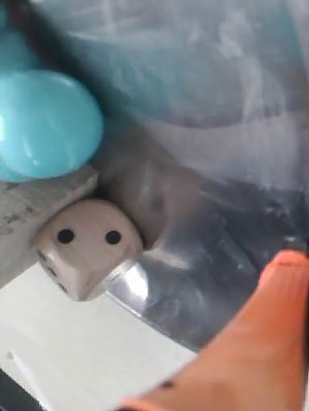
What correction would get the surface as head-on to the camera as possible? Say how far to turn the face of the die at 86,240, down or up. Turn it 12 degrees down.
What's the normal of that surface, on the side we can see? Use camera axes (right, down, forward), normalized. [0.05, -0.26, -0.97]
